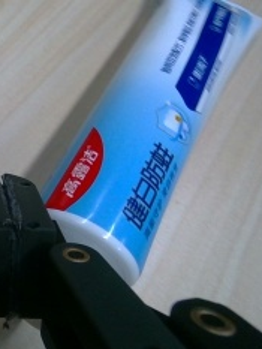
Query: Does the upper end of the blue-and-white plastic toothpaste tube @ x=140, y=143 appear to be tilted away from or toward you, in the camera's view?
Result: Away.
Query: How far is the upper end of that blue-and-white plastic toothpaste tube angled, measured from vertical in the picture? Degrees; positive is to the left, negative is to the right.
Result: -29
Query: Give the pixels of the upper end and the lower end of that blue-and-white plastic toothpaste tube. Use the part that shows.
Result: x=218, y=0 and x=78, y=255
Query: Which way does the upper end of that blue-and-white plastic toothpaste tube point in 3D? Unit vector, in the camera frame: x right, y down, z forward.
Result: (0.36, -0.73, 0.58)
